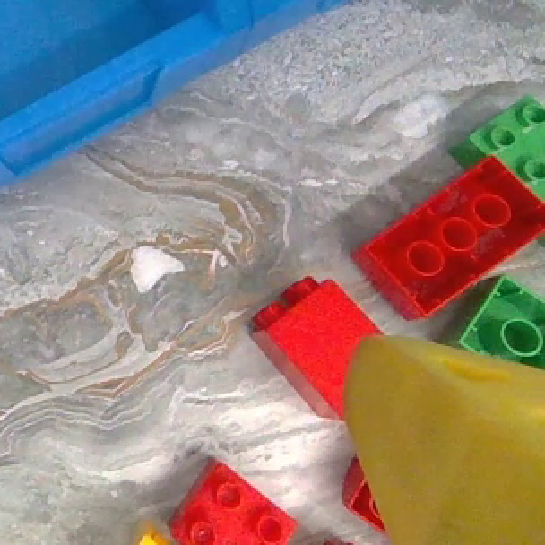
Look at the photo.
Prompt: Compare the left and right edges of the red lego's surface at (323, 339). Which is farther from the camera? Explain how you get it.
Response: Normal (right, down, forward): x=0.22, y=-0.11, z=-0.97
Result: right

